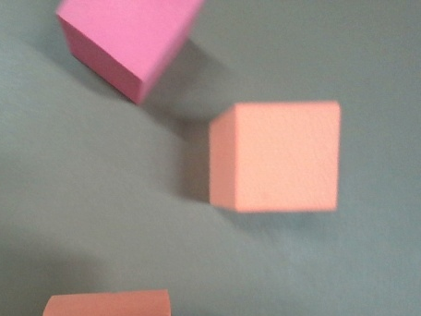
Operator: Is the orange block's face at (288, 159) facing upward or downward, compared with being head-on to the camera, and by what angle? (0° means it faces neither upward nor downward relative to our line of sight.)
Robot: 3° up
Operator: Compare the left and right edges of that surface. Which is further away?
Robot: right
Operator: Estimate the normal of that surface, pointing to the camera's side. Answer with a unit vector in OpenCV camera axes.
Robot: (0.24, -0.06, -0.97)
